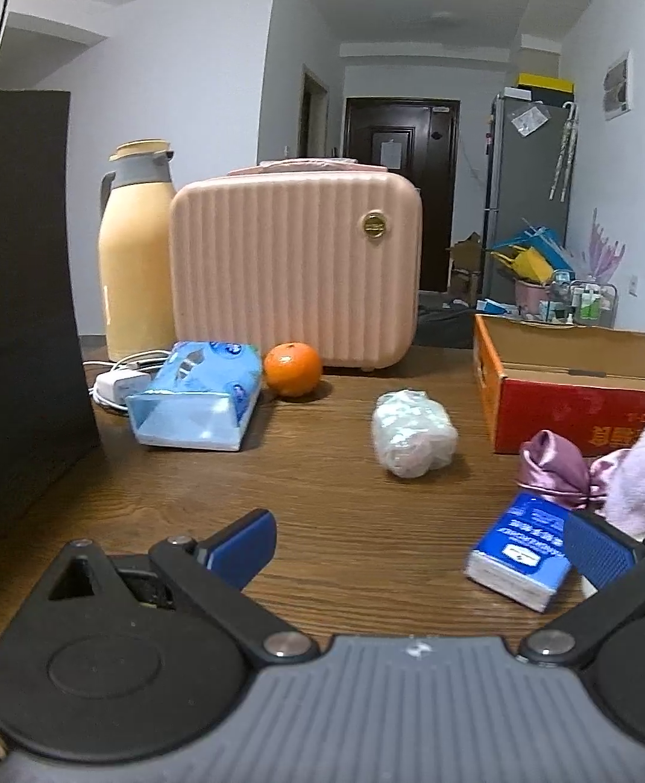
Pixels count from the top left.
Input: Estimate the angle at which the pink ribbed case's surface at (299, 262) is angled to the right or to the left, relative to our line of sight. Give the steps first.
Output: Normal (right, down, forward): x=-0.19, y=0.39, z=-0.90
Result: 15° left.
